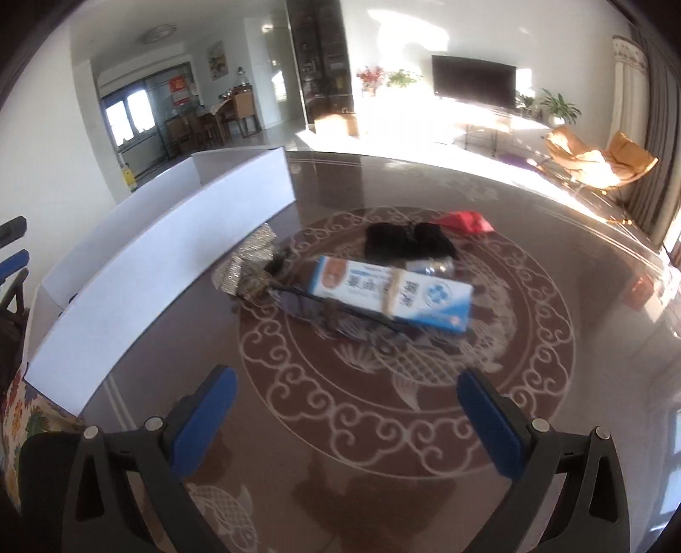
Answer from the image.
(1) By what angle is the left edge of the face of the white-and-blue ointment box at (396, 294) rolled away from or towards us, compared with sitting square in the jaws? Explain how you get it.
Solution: Normal (right, down, forward): [-0.28, -0.41, -0.87]
Line between the fingertips: [1.00, 0.00, -0.01]
Result: 16 degrees away from us
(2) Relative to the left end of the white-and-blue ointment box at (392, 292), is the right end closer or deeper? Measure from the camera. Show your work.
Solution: Ends: right (470, 313); left (313, 272)
Axis, left to right (right, down, forward): [0.89, 0.22, -0.39]
Result: Closer
